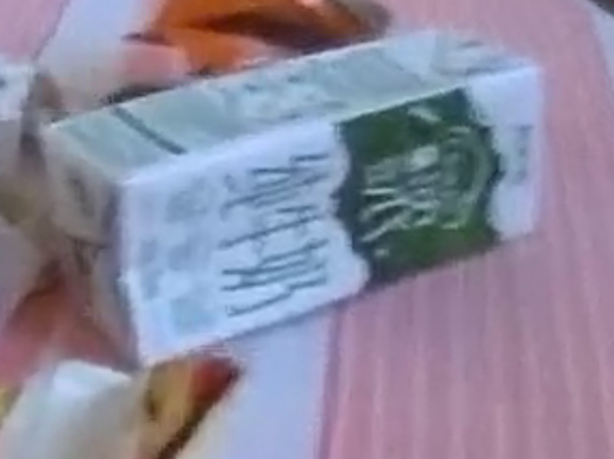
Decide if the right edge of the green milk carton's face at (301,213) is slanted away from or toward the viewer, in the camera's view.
away
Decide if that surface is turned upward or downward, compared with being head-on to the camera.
down
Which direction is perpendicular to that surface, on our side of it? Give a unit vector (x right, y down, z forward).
[0.54, 0.38, -0.75]
